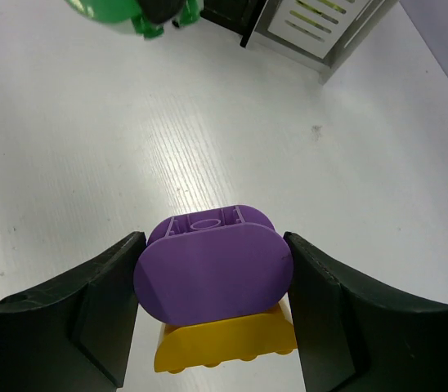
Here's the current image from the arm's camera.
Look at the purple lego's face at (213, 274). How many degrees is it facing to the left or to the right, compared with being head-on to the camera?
3 degrees right
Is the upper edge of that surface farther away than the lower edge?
nope
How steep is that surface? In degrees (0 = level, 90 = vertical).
35 degrees
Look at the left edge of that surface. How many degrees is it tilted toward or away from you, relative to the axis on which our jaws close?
3 degrees toward
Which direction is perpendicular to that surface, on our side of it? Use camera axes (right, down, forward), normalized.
[0.07, 0.24, -0.97]
